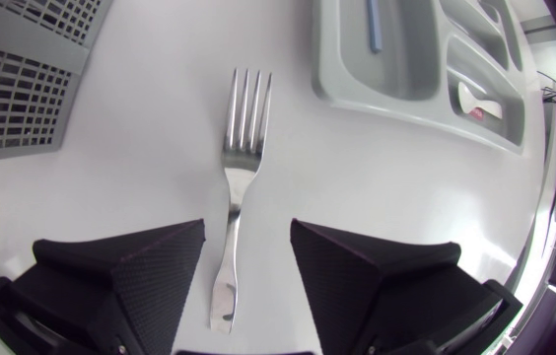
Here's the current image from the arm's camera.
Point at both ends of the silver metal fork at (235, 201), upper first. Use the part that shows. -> (252, 70) and (221, 332)
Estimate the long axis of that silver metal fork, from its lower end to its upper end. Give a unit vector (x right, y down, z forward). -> [0.15, -0.97, -0.18]
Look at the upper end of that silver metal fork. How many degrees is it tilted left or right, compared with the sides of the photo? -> 7 deg right
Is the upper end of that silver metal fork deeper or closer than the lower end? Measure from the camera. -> closer
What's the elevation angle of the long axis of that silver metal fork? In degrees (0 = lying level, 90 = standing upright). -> 1 deg
